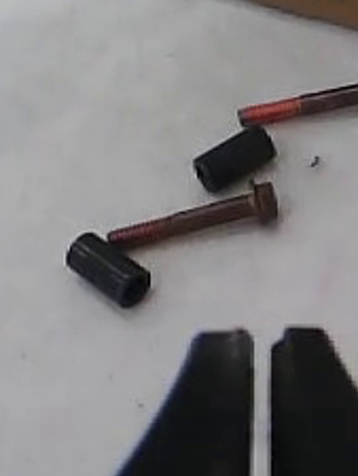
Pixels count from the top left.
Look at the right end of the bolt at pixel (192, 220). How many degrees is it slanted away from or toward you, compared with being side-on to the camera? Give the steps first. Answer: Ends: right (276, 198); left (107, 243)
Axis, left to right (right, down, forward): x=0.96, y=-0.25, z=-0.11
Result: toward by 6 degrees
